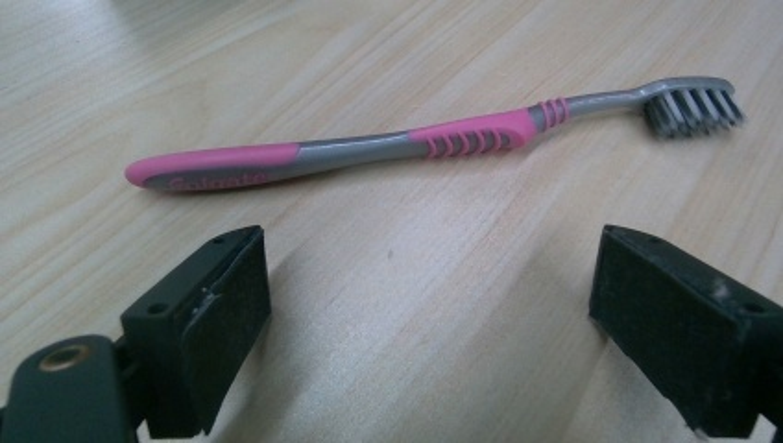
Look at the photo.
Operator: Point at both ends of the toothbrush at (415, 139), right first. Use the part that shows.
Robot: (744, 83) and (130, 190)
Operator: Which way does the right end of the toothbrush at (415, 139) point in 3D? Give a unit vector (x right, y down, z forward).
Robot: (0.97, -0.19, 0.11)
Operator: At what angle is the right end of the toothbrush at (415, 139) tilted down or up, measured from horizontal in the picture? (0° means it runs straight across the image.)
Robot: Up by 10°.
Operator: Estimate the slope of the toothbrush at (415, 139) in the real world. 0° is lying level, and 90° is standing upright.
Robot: 0°.
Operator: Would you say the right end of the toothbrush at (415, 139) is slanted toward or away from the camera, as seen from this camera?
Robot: Away.
